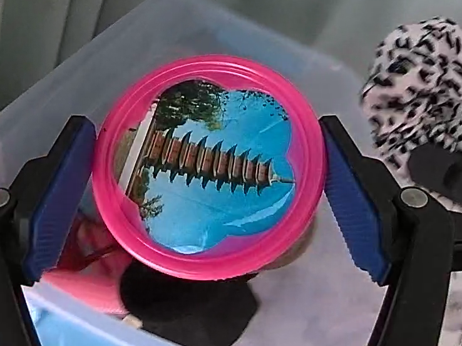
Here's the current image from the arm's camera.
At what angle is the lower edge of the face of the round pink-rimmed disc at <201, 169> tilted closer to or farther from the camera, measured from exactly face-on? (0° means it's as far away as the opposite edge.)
14 degrees closer to the camera

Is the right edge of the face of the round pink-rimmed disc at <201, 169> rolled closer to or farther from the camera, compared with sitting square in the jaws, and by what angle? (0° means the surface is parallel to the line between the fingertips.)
5 degrees closer to the camera

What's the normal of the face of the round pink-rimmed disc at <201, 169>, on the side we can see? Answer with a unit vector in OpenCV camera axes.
x=0.00, y=-0.23, z=-0.97

